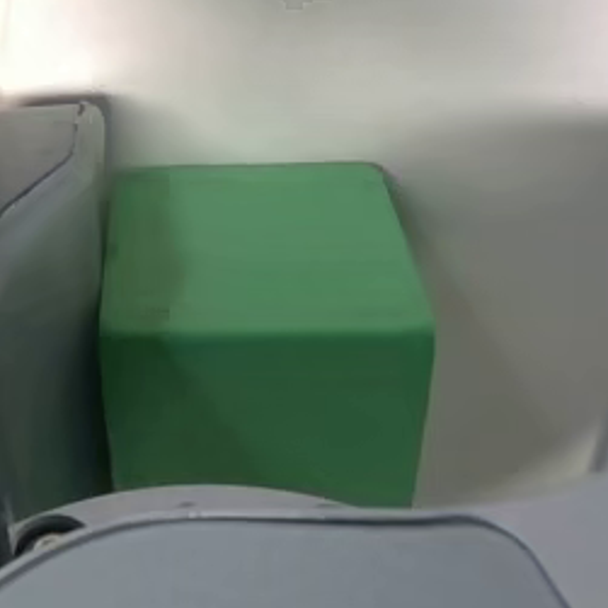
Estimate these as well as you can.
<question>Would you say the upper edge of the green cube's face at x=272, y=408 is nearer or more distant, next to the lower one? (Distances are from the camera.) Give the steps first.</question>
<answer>Normal (right, down, forward): (0.10, 0.58, -0.81)
Result: Nearer</answer>
